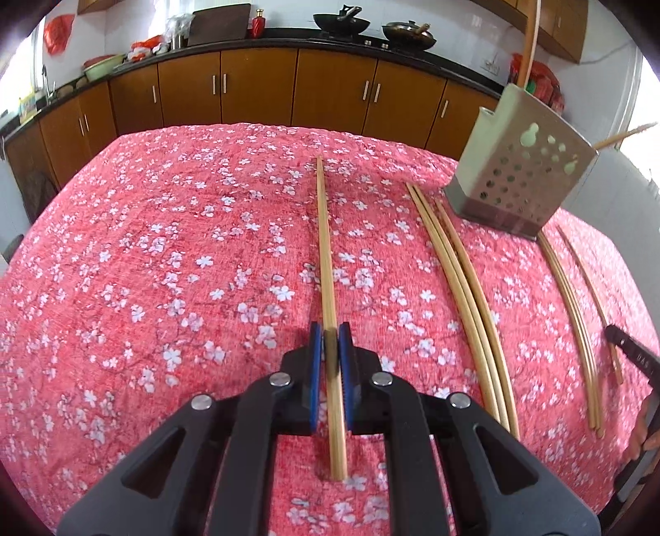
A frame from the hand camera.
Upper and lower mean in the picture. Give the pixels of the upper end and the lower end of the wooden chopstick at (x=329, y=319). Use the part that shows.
(x=318, y=155) and (x=340, y=480)
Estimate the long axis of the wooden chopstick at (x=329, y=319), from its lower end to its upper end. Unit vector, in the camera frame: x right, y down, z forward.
x=-0.06, y=-0.78, z=0.63
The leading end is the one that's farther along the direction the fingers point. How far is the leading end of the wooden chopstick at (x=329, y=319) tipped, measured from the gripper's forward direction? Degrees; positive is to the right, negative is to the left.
-4
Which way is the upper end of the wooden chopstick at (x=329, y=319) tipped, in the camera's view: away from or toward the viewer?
away
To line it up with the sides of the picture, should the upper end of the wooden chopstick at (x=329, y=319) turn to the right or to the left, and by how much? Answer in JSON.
{"turn": "right", "degrees": 4}
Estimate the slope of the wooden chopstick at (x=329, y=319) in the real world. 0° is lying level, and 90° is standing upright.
1 degree
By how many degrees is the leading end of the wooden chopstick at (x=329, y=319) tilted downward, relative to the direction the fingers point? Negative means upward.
-36
